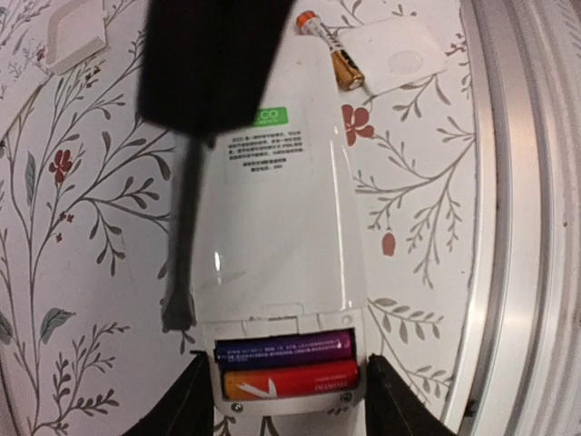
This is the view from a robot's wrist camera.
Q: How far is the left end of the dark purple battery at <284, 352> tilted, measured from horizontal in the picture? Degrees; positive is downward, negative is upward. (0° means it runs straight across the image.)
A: 5
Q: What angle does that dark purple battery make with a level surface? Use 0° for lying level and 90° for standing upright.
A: 1 degree
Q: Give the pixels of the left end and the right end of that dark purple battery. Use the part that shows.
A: <214, 356> and <353, 344>
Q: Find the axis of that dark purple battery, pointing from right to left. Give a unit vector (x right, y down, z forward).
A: (-1.00, 0.09, -0.05)
